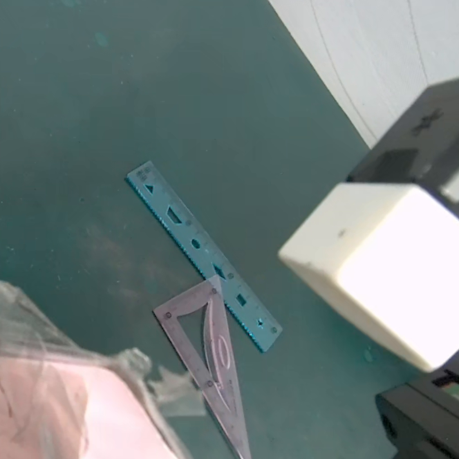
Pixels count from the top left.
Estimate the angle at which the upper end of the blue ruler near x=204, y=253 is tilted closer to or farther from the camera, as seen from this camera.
1° closer to the camera
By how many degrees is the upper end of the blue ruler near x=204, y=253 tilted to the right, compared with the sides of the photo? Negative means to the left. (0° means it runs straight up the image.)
-38
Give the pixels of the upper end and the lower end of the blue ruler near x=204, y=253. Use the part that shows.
x=136, y=166 and x=275, y=343
